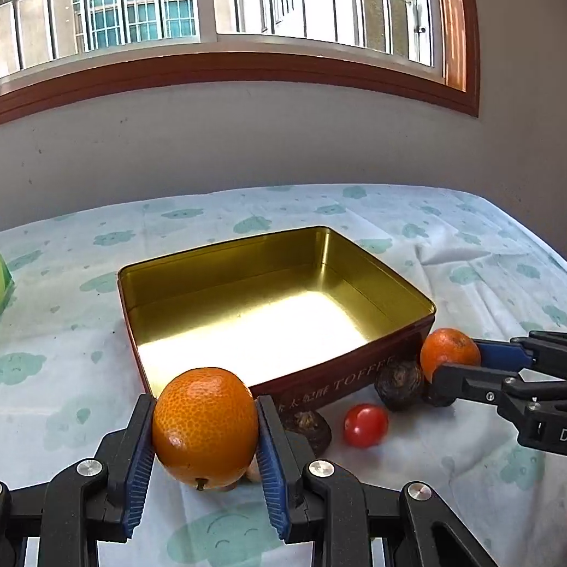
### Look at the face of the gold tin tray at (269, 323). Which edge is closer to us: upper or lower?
the lower edge

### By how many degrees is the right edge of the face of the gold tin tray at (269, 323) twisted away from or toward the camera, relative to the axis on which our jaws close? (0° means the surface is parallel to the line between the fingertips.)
toward the camera by 4°

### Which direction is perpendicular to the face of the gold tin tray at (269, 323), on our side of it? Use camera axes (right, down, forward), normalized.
[0.08, -0.83, -0.56]

